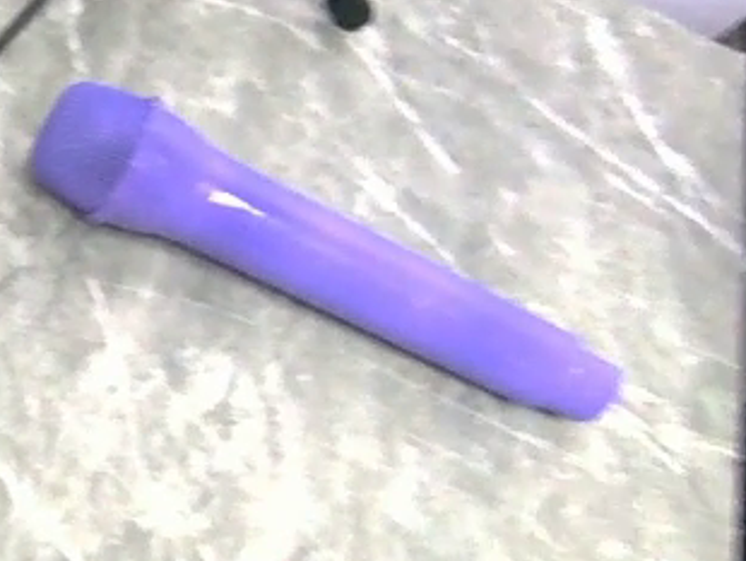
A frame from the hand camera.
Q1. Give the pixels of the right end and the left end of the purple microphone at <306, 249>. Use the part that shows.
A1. <612, 401> and <46, 120>

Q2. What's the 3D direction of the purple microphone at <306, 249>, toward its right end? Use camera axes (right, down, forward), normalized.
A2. (0.77, 0.44, 0.45)

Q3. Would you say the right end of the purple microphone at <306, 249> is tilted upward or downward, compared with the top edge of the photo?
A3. down

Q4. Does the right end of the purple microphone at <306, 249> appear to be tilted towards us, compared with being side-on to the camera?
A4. nope

